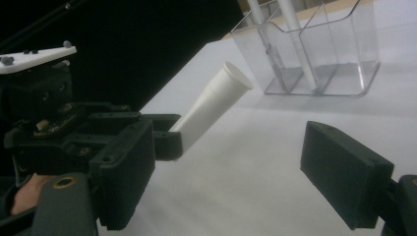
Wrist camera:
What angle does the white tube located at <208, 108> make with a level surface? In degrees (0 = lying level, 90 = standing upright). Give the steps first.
Ends: upper <241, 72>; lower <175, 144>
Axis, lower to upper (right, down, forward): [0.62, -0.66, -0.42]
Up: [-0.52, -0.68, -0.51]
Result: 20 degrees
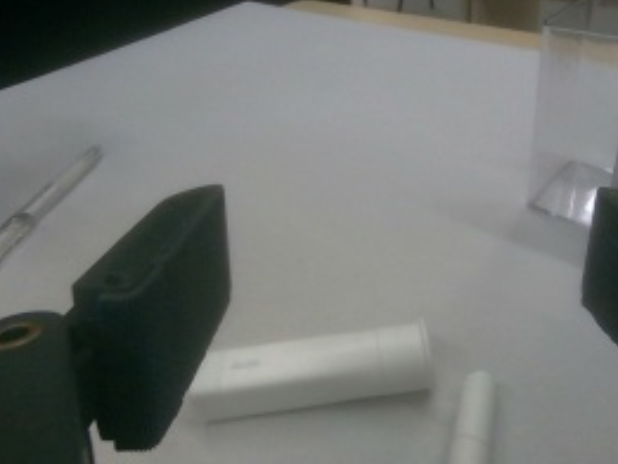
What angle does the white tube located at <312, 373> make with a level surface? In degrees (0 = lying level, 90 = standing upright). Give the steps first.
Ends: right <430, 355>; left <188, 391>
Axis, left to right (right, down, forward): [0.98, -0.15, -0.12]
Up: [-0.15, -0.76, -0.63]
Result: 2 degrees
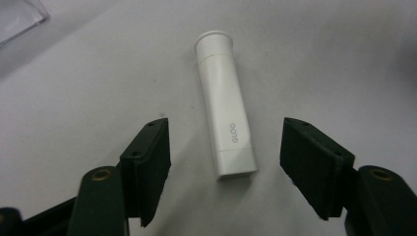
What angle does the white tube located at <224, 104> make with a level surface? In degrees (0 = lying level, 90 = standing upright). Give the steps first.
Ends: upper <210, 31>; lower <238, 175>
Axis, lower to upper (right, down, forward): [-0.14, -0.90, 0.41]
Up: [0.07, -0.45, -0.89]
Result: 2 degrees
